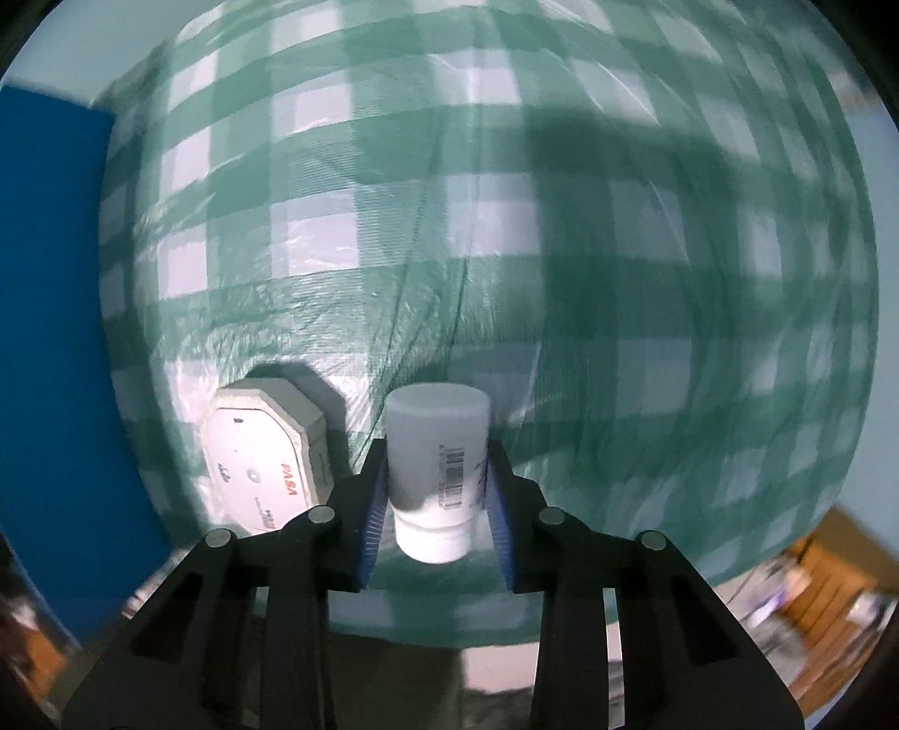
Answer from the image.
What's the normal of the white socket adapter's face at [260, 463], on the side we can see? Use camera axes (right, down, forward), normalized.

x=-0.01, y=0.19, z=-0.98

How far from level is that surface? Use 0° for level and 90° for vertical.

1°.

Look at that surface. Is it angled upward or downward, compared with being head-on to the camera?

Downward.

